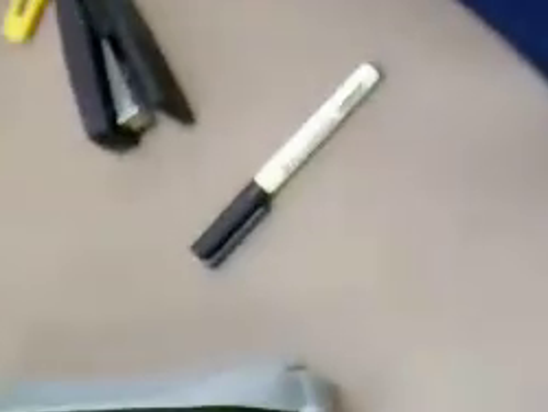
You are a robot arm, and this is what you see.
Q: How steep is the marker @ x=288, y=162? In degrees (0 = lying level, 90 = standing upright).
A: 1°
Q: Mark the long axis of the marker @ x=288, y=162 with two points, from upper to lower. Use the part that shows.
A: x=374, y=67 and x=200, y=259
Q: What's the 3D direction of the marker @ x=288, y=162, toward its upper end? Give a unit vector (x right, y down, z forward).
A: (0.68, -0.74, -0.01)
